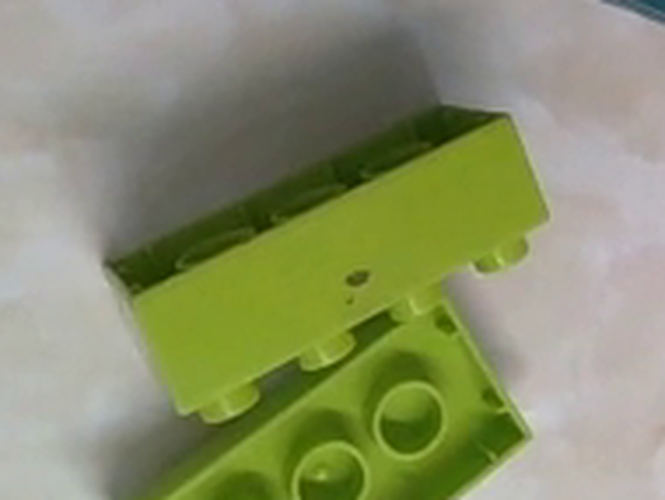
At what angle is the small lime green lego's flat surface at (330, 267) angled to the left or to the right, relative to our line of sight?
15° right

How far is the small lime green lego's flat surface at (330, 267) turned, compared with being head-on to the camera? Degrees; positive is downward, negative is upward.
9

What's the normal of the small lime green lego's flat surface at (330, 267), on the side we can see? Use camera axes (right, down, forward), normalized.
(0.26, 0.14, -0.95)

